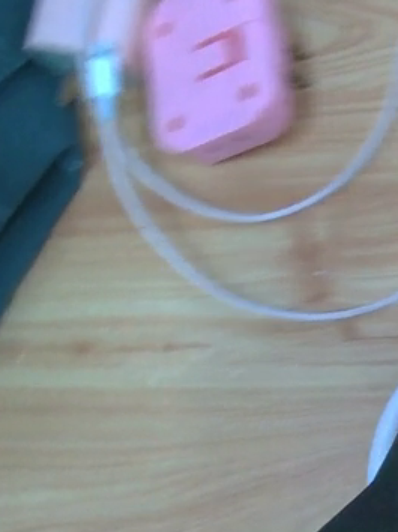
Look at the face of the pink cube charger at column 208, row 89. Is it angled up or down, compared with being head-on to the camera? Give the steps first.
Normal (right, down, forward): (-0.63, -0.15, -0.76)
Result: Up
